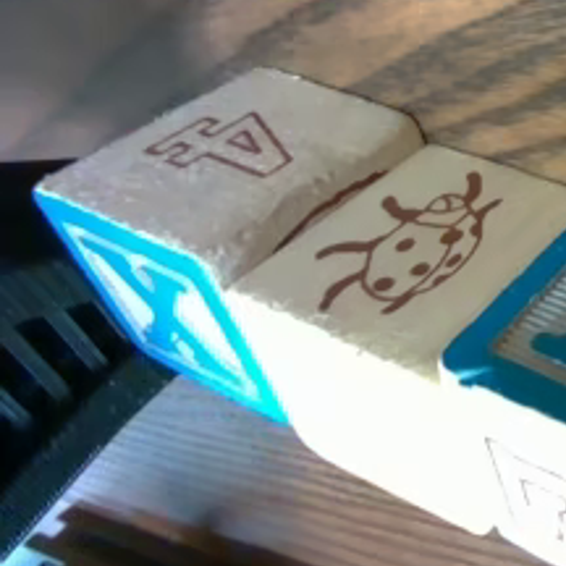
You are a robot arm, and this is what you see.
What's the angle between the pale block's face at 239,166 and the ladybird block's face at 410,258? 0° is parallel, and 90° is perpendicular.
1 degree

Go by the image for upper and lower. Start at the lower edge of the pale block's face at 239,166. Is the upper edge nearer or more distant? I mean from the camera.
More distant

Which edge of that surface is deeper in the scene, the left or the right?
Left

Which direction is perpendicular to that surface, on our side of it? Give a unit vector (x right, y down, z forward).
[-0.31, -0.69, -0.65]

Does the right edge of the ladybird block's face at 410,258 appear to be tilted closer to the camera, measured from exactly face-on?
Yep

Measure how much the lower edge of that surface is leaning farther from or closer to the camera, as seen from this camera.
48 degrees closer

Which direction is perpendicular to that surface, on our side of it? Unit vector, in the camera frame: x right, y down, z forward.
[-0.31, -0.70, -0.64]

